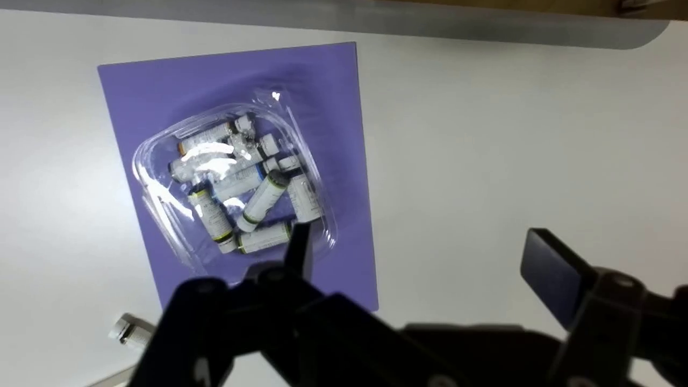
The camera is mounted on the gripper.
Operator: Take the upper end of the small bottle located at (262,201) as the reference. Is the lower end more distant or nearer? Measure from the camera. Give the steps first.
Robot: Ends: lower (242,230); upper (281,173)
Axis, upper to lower (right, down, forward): [-0.57, 0.71, 0.42]
Result: more distant
